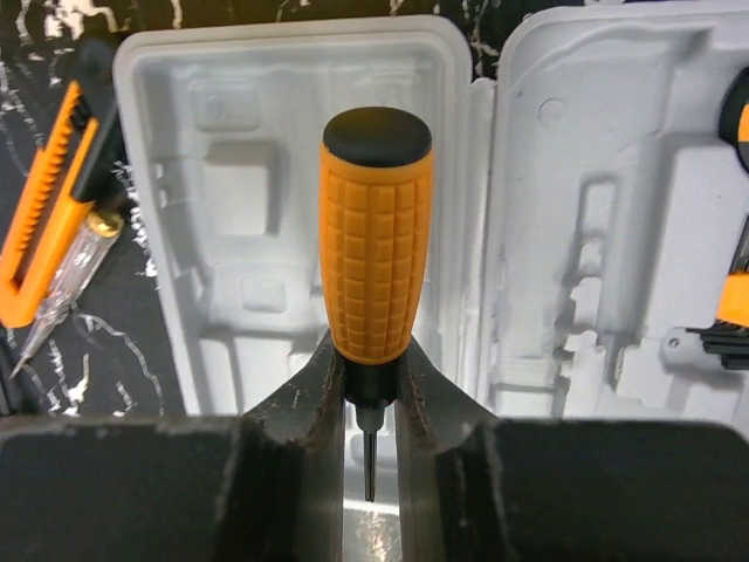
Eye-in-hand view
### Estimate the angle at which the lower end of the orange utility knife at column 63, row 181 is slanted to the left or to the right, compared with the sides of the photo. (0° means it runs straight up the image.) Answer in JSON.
{"direction": "left", "degrees": 21}

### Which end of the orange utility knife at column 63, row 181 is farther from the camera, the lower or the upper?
the lower end

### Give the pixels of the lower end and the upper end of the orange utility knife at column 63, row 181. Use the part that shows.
column 7, row 327 and column 120, row 37

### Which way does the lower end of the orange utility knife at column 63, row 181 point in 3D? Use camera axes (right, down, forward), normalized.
x=-0.60, y=0.67, z=0.44

